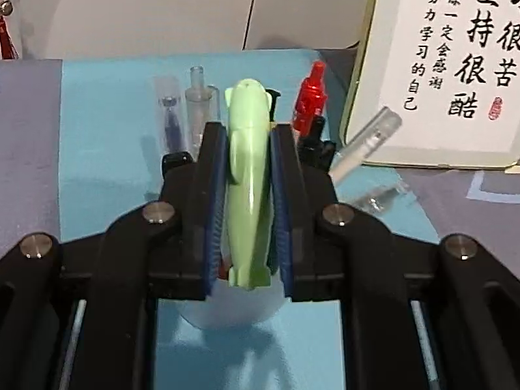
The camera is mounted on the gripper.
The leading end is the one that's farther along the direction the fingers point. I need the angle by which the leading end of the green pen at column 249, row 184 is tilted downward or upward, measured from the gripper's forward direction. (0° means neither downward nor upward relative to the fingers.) Upward by 41°
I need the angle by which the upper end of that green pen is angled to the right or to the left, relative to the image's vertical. To the right by 1°
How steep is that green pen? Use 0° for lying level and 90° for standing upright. 21°
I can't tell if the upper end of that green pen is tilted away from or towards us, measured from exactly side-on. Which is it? Away from us
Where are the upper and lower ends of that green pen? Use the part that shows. column 250, row 79 and column 248, row 288
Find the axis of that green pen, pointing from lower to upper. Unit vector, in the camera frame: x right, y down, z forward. (0.00, -0.98, 0.20)
